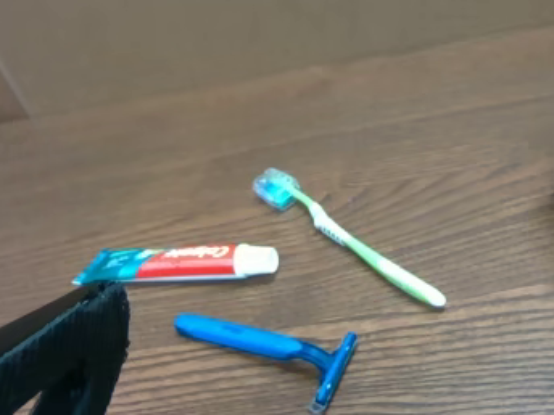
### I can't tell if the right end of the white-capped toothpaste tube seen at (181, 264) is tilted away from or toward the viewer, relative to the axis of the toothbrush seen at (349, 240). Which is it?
away from the viewer

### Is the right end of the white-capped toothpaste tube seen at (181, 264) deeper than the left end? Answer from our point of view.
nope

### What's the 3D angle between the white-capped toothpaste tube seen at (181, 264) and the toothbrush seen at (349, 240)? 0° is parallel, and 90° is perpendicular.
40°

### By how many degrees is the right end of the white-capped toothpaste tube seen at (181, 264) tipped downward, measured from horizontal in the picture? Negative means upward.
-2

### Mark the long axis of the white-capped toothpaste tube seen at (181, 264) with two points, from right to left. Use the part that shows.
(277, 261) and (74, 268)

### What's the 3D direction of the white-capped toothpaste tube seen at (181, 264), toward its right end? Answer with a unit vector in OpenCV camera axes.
[0.90, -0.05, -0.44]

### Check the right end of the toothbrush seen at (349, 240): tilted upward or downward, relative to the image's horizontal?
downward

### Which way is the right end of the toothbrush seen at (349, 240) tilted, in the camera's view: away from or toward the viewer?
toward the viewer

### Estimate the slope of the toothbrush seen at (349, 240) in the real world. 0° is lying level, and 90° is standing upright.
0°

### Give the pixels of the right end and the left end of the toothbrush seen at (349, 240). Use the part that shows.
(442, 309) and (261, 172)

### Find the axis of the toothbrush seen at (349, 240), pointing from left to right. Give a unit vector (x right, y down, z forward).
[0.49, 0.41, -0.77]

